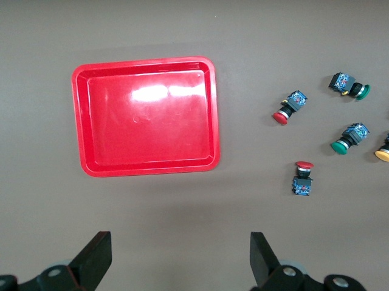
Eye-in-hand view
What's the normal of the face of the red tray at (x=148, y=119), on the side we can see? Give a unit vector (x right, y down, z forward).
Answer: (-0.02, 0.09, -1.00)
